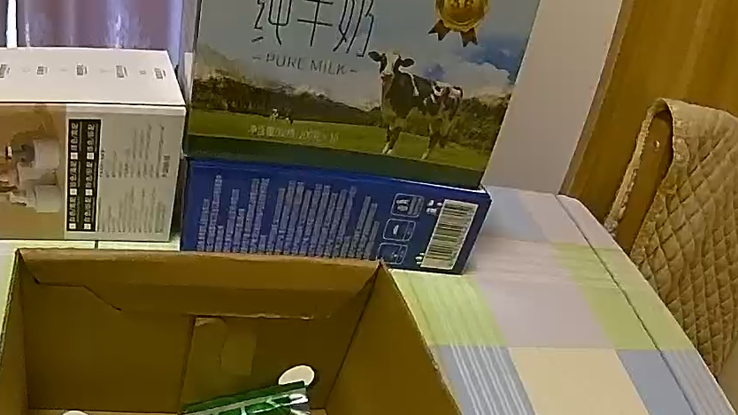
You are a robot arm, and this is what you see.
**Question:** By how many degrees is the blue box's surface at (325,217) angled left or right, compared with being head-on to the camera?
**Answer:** right by 15 deg

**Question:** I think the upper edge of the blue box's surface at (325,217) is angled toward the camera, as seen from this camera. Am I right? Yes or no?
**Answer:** yes

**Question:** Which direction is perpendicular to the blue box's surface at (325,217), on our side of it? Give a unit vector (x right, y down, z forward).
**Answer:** (0.27, 0.53, -0.80)

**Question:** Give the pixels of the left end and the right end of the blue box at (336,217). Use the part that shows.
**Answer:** (182,203) and (488,236)

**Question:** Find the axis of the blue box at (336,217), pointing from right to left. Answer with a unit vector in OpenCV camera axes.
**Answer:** (-0.92, -0.10, -0.38)

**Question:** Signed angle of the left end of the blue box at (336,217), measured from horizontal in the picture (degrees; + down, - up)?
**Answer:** -6

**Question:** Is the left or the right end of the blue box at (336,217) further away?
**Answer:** right

